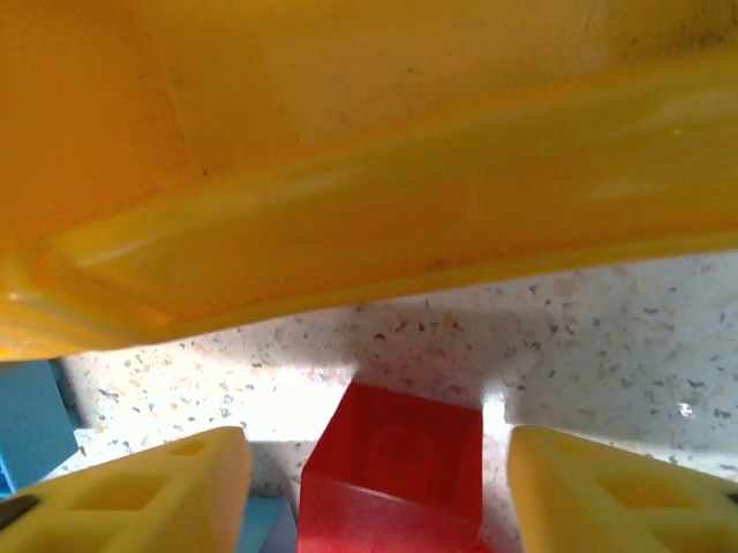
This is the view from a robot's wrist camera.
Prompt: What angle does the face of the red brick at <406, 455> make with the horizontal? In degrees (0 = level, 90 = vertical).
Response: 90 deg

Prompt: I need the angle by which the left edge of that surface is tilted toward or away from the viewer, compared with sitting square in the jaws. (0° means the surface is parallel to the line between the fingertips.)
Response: toward the viewer by 8 deg

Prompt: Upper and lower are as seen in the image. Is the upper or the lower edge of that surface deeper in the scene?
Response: the upper edge

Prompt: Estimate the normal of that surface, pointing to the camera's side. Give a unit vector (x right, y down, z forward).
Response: (0.12, -0.93, -0.35)

